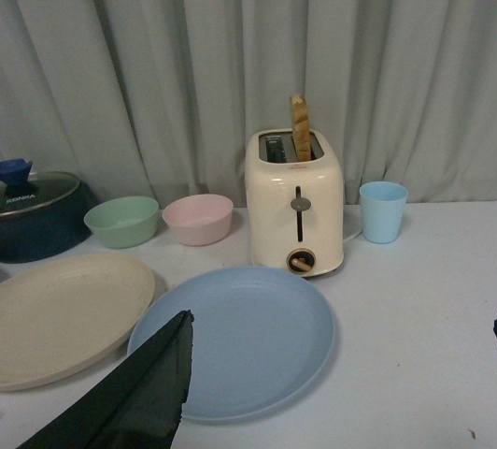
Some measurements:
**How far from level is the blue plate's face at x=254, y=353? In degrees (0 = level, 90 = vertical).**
2 degrees

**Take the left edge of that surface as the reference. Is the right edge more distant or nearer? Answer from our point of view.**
nearer

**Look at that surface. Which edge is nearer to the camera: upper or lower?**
lower

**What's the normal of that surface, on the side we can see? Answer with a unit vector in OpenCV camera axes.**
(-0.11, -0.87, -0.48)

